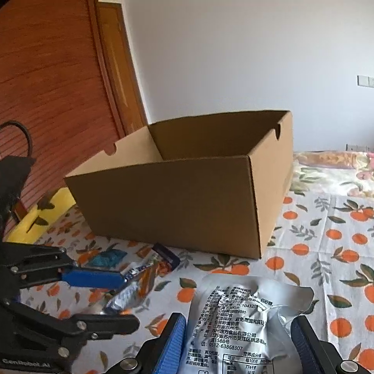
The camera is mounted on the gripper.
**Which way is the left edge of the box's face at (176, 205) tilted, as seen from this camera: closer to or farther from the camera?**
farther from the camera

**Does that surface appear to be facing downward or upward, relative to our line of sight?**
downward

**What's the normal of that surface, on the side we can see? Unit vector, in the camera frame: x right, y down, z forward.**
[-0.46, 0.51, -0.72]

